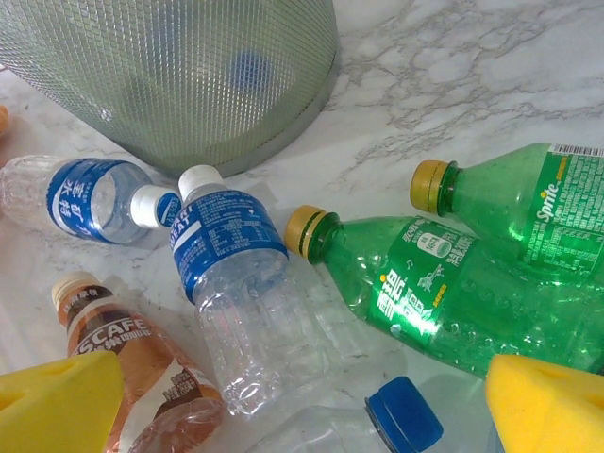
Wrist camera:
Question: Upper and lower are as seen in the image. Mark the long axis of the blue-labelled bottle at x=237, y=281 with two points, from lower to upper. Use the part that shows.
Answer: x=281, y=401 and x=196, y=166

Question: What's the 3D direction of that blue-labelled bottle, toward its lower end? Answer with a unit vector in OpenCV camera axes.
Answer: [0.39, 0.80, -0.46]

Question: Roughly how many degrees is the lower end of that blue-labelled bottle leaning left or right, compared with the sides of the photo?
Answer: Right by 20°.

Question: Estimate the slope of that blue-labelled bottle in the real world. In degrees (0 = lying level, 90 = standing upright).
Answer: 3°.

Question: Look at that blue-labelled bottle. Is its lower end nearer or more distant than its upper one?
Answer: Nearer.

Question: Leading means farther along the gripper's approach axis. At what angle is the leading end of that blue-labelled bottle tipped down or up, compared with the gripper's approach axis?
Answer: Up by 36°.

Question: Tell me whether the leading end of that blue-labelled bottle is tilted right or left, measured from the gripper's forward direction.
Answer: Left.

